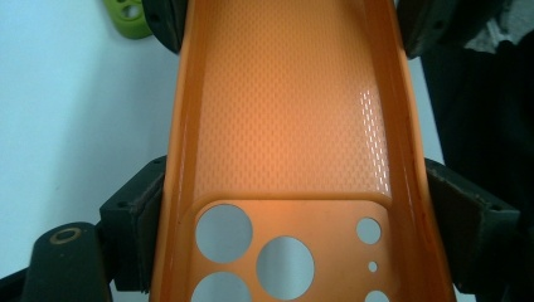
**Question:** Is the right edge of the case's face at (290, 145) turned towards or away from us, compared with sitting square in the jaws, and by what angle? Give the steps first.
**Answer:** Normal (right, down, forward): x=0.04, y=-0.33, z=-0.94
Line between the fingertips: x=1.00, y=0.00, z=0.00
Result: 3° away from us

